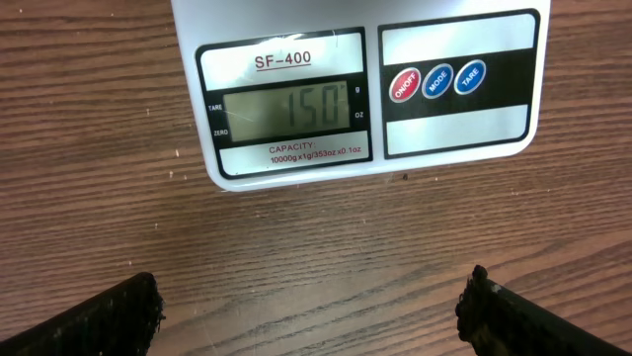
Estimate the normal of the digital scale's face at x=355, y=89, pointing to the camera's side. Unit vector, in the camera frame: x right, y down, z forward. (0.07, 0.30, -0.95)
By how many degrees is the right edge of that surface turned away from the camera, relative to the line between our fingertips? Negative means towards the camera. 4
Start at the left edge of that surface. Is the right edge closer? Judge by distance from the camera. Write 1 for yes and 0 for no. 0
